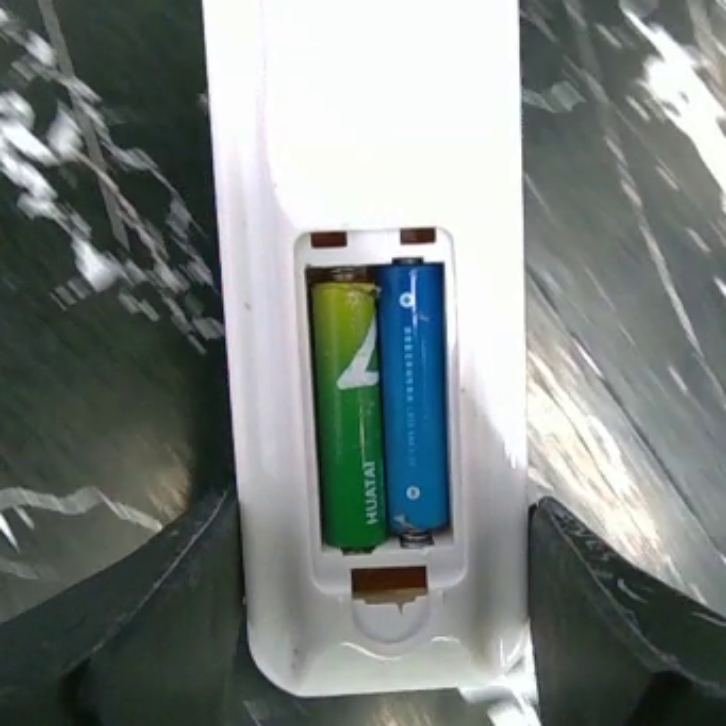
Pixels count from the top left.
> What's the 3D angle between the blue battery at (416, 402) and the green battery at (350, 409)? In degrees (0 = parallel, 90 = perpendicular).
1°.
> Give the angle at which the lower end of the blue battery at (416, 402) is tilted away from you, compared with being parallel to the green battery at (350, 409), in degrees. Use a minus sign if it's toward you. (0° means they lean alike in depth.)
0
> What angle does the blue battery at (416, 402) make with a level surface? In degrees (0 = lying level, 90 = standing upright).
0°.
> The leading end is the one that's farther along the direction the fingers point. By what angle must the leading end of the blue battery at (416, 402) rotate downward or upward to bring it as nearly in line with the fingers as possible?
Turn it 49° down.
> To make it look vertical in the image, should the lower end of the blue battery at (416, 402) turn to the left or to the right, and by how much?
Turn it 2° left.
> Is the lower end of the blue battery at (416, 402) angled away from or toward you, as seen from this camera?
Away.
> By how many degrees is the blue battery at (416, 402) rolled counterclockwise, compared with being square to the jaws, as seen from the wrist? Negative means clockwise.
4
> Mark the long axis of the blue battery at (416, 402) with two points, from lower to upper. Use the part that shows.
(422, 541) and (410, 262)
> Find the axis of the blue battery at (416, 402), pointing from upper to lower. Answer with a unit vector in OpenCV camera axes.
(0.05, 0.99, 0.10)
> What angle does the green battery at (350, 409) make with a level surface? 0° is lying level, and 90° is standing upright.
0°.
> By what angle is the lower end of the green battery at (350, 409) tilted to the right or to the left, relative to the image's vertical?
3° right.
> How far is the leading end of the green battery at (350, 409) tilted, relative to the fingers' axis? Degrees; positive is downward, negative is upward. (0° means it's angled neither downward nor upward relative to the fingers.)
-49
